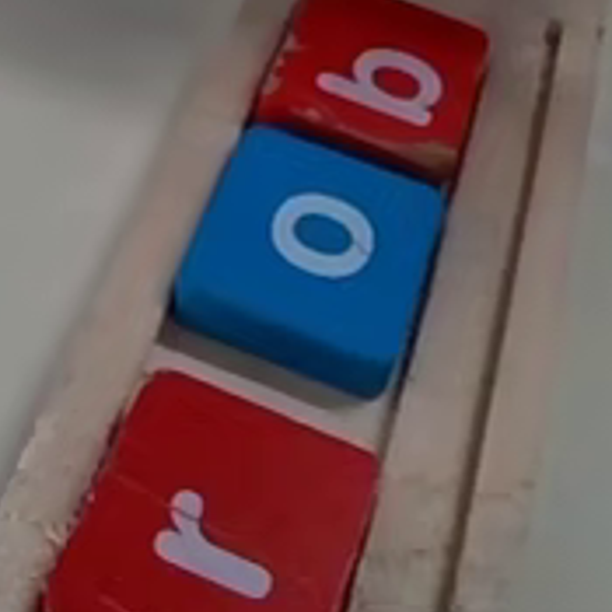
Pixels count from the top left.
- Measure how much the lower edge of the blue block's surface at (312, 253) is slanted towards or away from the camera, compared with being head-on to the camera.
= towards by 36 degrees
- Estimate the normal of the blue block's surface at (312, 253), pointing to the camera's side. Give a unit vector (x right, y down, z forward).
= (0.16, -0.55, -0.82)
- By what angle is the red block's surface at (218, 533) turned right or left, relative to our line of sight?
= right by 8 degrees
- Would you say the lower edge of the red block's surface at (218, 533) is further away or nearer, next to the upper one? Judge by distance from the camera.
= nearer
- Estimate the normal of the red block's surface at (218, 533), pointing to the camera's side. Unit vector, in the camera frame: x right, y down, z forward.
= (0.17, -0.53, -0.83)
